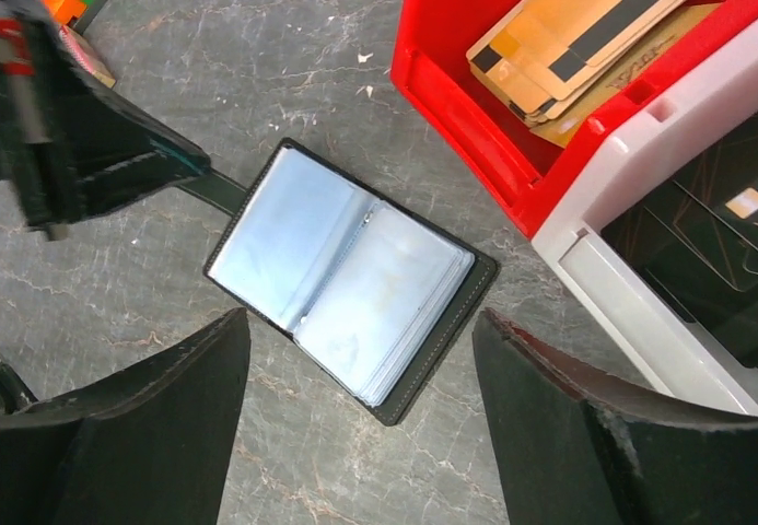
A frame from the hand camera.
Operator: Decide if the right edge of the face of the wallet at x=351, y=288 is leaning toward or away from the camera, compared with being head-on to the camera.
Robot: toward
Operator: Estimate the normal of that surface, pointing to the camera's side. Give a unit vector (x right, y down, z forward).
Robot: x=-0.42, y=-0.17, z=-0.89
